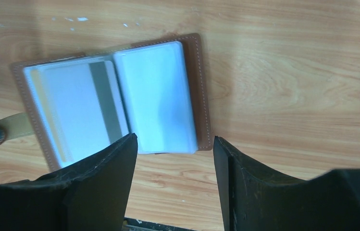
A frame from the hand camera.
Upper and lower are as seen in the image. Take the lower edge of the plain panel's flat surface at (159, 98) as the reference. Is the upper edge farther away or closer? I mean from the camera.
closer
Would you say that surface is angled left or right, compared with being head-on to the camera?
left
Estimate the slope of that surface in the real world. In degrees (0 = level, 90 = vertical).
1°
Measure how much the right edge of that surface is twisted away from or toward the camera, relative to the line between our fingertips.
toward by 6°
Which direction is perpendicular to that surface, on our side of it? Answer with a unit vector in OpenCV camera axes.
[-0.12, 0.35, -0.93]
